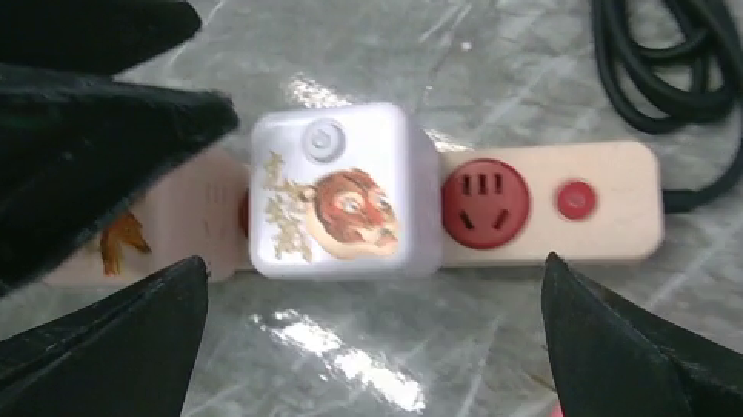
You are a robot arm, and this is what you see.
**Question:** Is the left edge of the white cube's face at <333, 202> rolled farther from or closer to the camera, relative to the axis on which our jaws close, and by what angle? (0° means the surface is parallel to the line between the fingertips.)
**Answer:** 14° farther

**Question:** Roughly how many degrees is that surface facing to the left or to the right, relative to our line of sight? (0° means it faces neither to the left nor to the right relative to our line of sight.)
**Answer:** 20° left

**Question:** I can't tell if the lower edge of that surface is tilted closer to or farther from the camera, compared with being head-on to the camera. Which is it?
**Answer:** closer

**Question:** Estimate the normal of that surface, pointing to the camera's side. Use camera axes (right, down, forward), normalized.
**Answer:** [-0.28, -0.12, -0.95]

